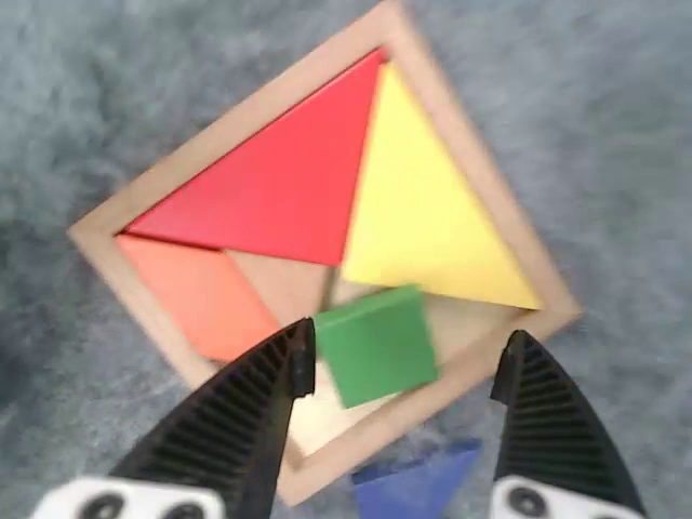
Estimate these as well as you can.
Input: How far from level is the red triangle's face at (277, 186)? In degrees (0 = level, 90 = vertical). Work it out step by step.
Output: Normal (right, down, forward): x=0.03, y=0.15, z=-0.99
Up: x=0.06, y=0.16, z=-0.99
Result: 2 degrees
